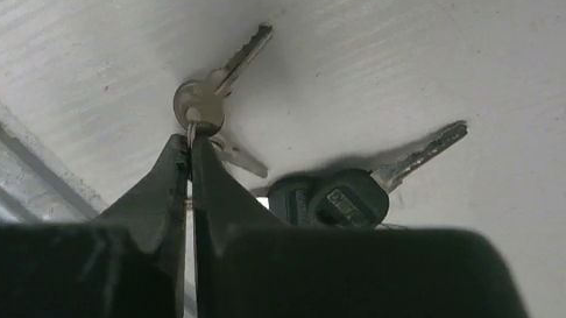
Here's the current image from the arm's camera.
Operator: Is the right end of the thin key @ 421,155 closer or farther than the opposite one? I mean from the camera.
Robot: closer
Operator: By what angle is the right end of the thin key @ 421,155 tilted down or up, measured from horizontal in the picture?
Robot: up by 34 deg
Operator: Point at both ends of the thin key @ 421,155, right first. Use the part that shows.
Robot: 467,125 and 379,184
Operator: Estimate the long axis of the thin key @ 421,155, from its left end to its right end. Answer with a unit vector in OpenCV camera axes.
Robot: x=0.72, y=-0.57, z=-0.40
